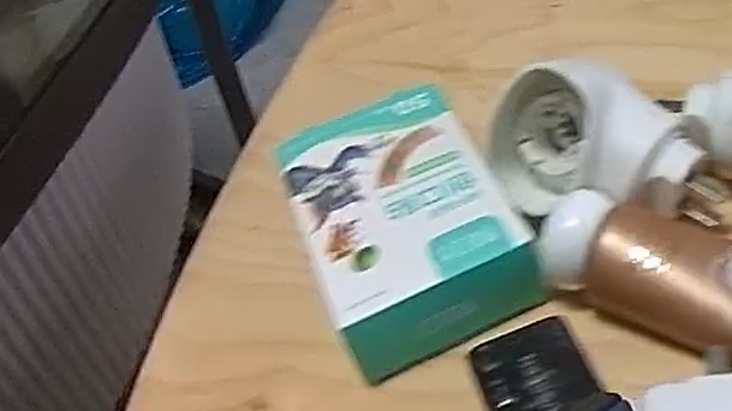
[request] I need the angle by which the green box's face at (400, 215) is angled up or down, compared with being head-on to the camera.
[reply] 46° up.
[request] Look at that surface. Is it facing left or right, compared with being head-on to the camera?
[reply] Left.
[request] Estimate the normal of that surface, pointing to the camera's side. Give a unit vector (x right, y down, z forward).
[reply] [-0.26, -0.71, -0.66]
